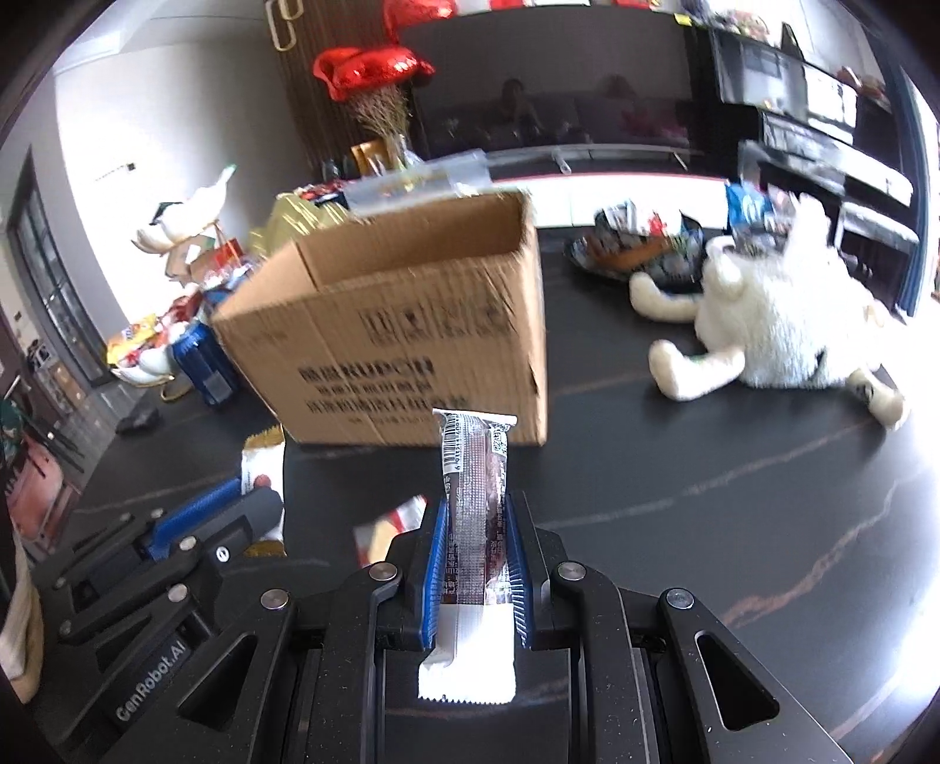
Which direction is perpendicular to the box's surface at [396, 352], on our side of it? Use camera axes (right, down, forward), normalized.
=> [-0.14, 0.71, -0.69]
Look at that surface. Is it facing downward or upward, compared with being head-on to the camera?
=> downward
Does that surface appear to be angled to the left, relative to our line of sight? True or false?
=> true
